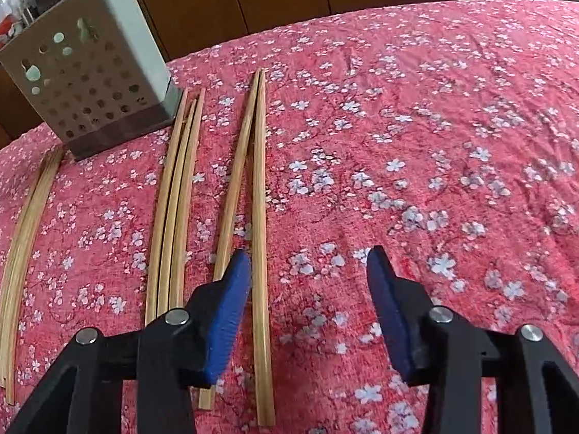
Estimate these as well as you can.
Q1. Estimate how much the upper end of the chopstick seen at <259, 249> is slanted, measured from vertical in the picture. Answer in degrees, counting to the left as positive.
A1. 1

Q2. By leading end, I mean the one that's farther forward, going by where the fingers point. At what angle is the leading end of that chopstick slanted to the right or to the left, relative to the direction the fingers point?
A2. Left by 7 degrees.

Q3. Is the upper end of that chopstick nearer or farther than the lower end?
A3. Farther.

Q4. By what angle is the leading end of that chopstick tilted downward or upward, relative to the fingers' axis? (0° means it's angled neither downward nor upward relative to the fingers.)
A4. Up by 34 degrees.

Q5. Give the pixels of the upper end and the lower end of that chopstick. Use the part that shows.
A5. <262, 69> and <268, 426>

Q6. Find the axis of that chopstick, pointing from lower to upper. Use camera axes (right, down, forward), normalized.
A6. [-0.06, -0.83, 0.55]

